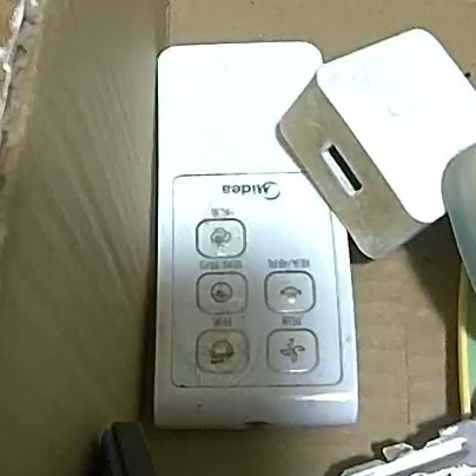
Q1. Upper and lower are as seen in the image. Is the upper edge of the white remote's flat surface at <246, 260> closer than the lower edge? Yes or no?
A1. No.

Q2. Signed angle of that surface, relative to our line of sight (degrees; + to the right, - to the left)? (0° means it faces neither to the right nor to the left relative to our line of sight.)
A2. 2

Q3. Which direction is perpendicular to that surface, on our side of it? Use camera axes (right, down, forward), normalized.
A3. [0.02, -0.39, -0.92]

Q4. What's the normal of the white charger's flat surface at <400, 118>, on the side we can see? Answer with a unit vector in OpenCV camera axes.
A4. [0.36, -0.41, -0.84]

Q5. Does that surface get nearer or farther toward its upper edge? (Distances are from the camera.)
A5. Farther.

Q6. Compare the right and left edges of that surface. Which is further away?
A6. The right edge.

